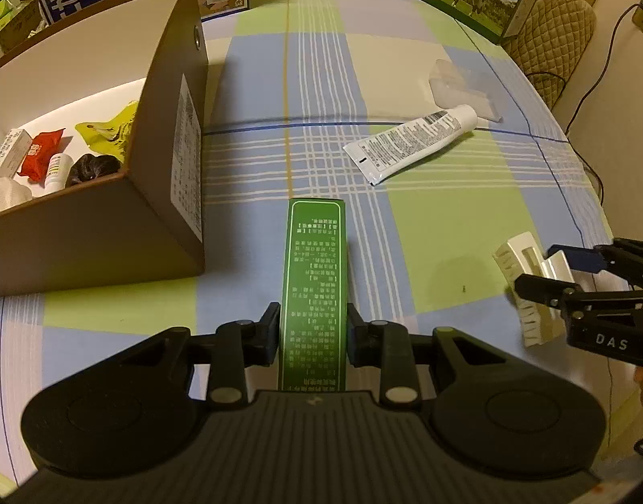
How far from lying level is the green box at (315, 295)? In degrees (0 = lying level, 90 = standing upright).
2°
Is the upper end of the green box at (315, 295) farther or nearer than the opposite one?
farther
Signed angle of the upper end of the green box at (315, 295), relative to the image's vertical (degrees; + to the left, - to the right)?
-2
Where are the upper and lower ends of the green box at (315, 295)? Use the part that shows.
(319, 198) and (312, 391)
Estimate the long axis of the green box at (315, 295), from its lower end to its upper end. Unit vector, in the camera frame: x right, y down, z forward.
(0.03, -0.93, 0.37)
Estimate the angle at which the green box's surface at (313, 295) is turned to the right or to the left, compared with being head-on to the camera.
right by 2°
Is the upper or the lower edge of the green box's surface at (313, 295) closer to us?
lower
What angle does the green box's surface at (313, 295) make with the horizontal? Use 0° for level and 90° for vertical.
3°
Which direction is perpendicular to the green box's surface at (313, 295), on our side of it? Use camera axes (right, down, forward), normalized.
(0.06, -0.37, -0.93)
